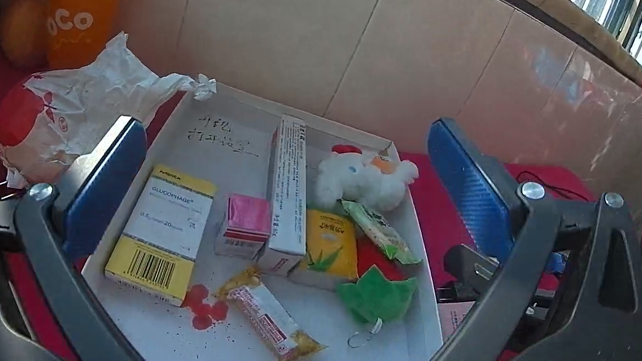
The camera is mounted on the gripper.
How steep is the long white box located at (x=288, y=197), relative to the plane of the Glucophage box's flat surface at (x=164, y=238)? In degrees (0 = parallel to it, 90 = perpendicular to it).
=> 0 degrees
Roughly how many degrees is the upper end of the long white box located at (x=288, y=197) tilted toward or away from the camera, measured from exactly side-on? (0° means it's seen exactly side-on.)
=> 41 degrees away
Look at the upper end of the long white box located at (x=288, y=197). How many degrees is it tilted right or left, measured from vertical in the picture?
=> 2 degrees right
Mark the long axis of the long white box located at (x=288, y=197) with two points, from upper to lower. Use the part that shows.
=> (x=290, y=117) and (x=285, y=276)
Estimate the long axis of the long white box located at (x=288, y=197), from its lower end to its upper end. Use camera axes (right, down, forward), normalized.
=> (-0.06, -0.75, 0.66)
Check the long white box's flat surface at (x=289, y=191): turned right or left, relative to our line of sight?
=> Right
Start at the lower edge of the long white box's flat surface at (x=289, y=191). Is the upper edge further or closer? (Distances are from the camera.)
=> Further
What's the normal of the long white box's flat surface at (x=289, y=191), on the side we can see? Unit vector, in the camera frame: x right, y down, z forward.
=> (0.43, -0.62, -0.66)
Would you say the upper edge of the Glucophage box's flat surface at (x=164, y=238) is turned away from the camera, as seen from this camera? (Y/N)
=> Y
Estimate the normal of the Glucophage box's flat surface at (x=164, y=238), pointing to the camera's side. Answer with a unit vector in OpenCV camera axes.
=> (0.39, -0.63, -0.68)
